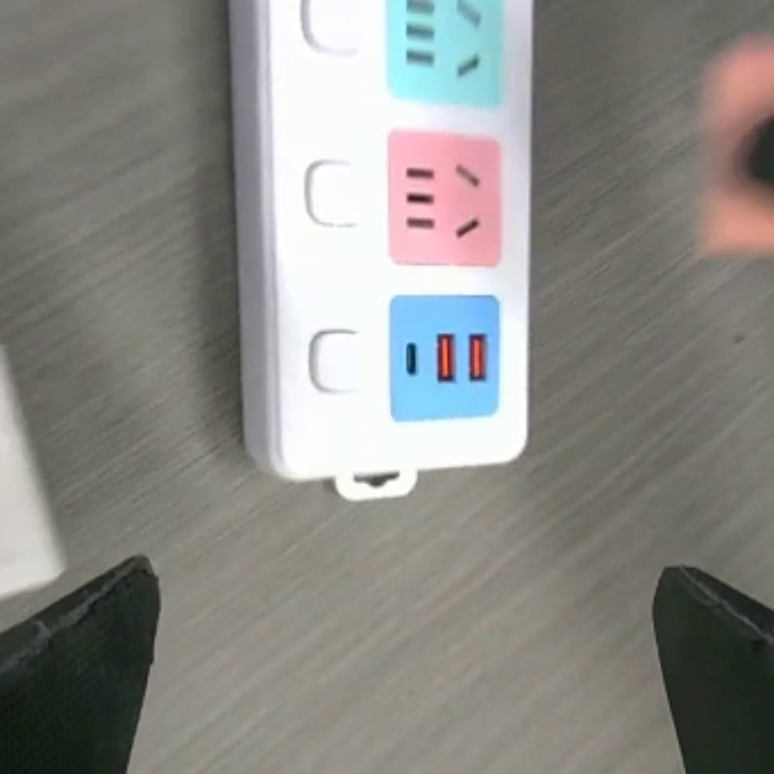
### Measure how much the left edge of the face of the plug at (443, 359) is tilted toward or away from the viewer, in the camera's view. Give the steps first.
Normal (right, down, forward): x=0.42, y=0.03, z=-0.91
Result: toward by 28°

